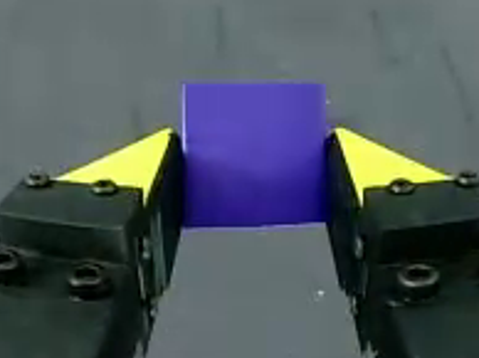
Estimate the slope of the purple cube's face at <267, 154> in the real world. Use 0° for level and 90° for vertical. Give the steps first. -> Normal (right, down, forward): (0.02, 0.20, -0.98)
Up: (0.05, -0.22, -0.97)
Result: 24 degrees
